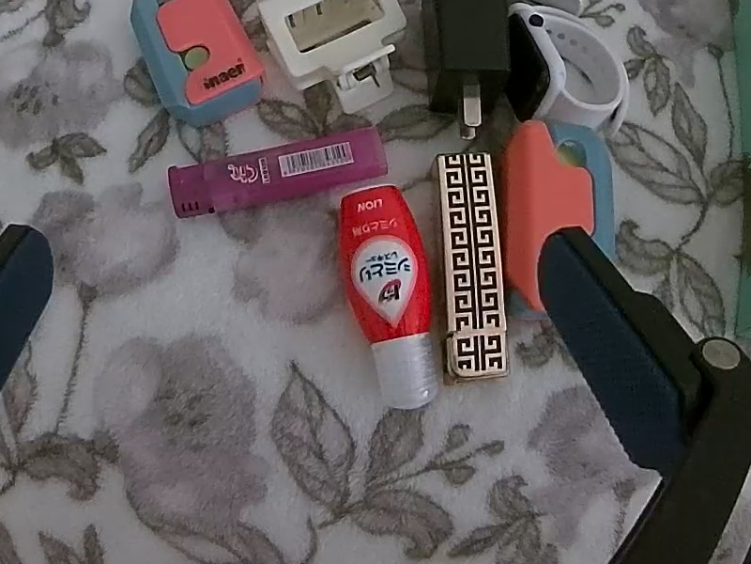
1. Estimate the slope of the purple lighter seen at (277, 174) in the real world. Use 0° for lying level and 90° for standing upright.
0 degrees
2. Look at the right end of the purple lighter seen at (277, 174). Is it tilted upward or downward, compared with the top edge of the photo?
up
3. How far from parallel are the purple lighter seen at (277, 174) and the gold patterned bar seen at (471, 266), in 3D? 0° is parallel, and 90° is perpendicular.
76 degrees
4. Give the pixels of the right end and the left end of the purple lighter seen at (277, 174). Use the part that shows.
(383, 147) and (171, 198)
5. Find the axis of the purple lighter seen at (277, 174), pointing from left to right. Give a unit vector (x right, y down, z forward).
x=0.96, y=-0.26, z=0.08
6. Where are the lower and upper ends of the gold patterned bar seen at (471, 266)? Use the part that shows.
(478, 379) and (460, 152)
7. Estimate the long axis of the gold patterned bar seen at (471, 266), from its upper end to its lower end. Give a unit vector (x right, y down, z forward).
x=0.04, y=0.98, z=-0.18
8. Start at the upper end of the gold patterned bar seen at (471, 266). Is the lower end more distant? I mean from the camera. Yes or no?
no
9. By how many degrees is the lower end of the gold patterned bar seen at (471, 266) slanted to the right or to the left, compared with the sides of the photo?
right by 5 degrees
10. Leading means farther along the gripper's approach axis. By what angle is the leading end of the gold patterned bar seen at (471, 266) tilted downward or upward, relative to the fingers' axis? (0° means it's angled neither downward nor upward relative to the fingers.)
up by 43 degrees
